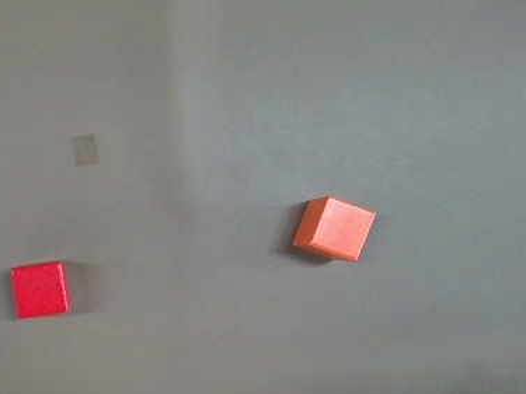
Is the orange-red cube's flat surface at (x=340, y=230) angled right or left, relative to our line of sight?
right
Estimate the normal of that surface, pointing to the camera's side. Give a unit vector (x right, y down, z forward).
x=0.31, y=-0.04, z=-0.95
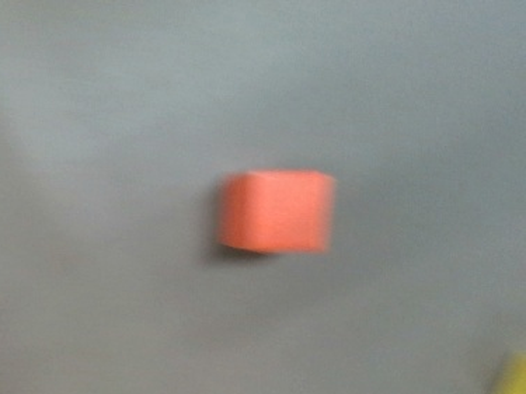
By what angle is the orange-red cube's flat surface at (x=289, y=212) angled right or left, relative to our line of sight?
30 deg right
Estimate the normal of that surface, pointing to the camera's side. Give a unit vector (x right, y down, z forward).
x=0.46, y=0.02, z=-0.89
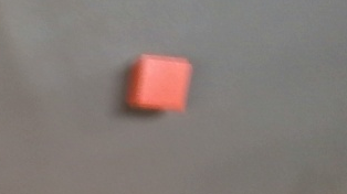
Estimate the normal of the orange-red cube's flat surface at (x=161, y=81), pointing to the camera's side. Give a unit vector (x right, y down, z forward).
x=0.35, y=0.01, z=-0.94
